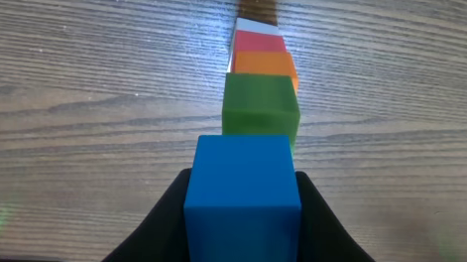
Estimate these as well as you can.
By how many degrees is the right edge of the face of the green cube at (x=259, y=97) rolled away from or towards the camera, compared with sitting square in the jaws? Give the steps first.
Normal (right, down, forward): [0.02, -0.77, -0.64]
Line between the fingertips: [1.00, 0.03, -0.05]
Result: away by 1 degree
